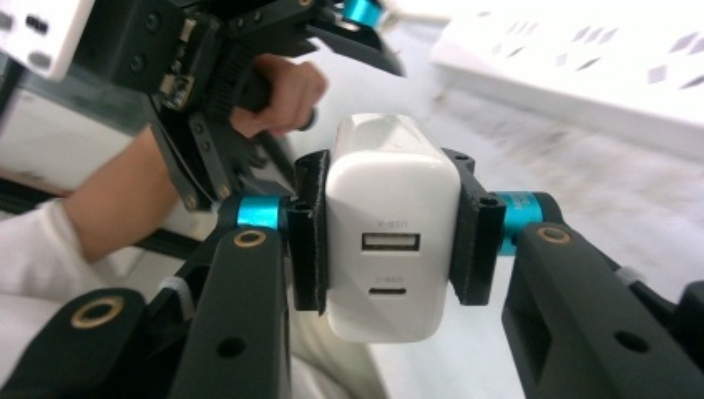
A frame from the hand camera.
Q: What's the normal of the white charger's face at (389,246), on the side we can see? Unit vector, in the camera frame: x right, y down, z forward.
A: x=-0.01, y=0.34, z=-0.94
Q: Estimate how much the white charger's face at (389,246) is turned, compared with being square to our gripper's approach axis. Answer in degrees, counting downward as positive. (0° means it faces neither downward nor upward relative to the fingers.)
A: 2
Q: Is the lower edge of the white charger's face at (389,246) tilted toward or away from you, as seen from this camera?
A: Away
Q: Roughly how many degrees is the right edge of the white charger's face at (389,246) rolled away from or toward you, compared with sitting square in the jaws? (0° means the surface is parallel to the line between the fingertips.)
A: Toward by 1°
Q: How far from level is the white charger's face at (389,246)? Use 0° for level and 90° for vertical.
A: 63°
